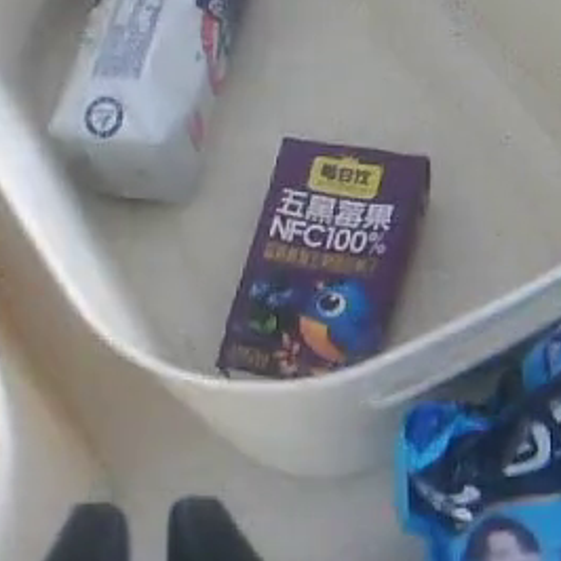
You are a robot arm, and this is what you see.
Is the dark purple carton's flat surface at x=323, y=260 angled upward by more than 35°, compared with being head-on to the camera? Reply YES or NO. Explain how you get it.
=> Normal (right, down, forward): [-0.12, -0.39, -0.91]
Result: NO
